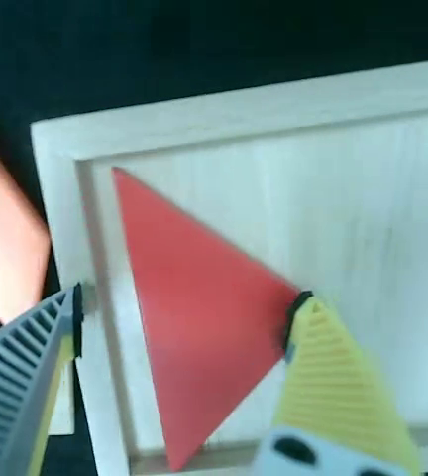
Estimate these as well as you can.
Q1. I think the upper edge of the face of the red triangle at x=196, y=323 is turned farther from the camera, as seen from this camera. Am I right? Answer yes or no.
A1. No

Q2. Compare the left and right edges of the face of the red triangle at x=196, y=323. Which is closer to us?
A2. Left

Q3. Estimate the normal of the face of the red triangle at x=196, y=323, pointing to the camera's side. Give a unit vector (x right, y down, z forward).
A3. x=0.22, y=0.31, z=-0.92

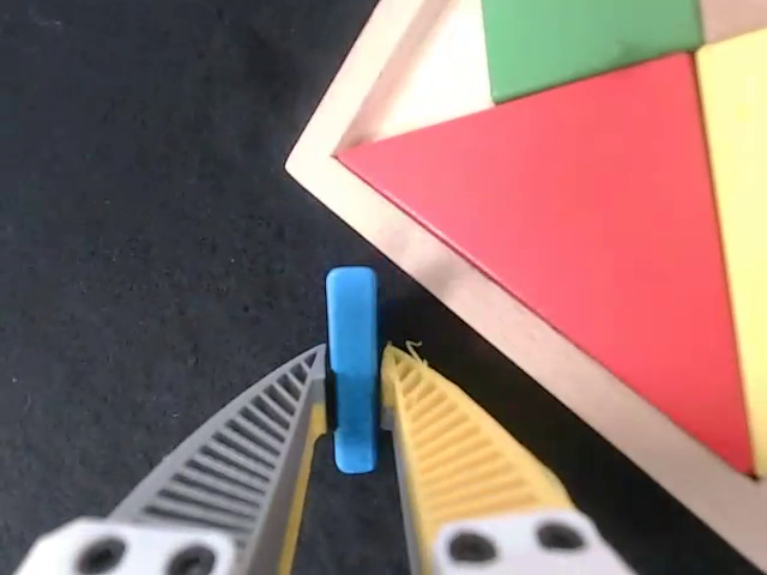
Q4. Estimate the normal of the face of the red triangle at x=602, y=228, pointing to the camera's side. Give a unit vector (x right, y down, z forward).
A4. x=-0.46, y=-0.04, z=-0.89

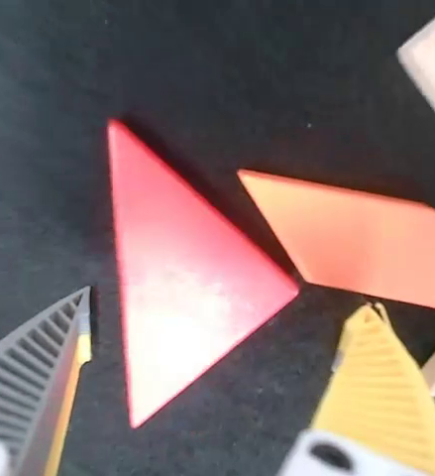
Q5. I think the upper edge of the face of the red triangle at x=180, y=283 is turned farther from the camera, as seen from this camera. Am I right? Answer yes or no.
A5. No

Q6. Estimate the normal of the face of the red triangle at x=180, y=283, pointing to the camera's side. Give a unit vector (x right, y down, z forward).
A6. x=0.09, y=0.33, z=-0.94

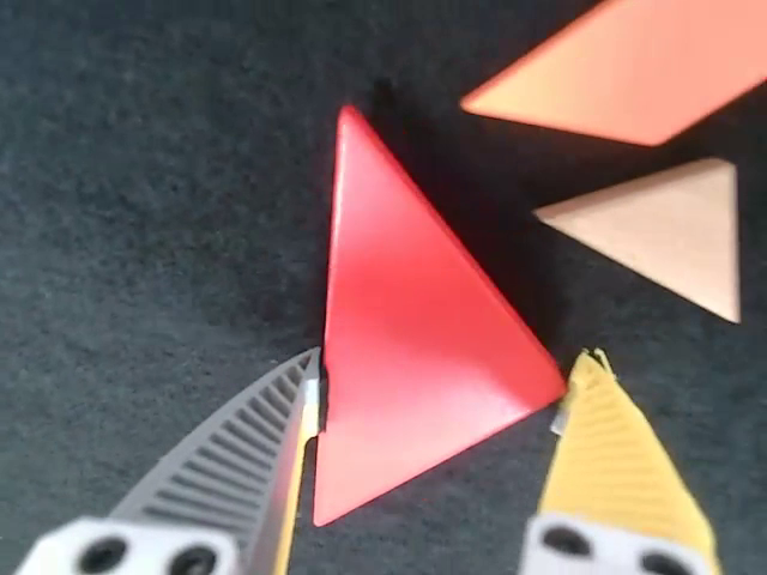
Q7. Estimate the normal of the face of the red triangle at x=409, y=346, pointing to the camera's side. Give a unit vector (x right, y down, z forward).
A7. x=-0.01, y=0.43, z=-0.90

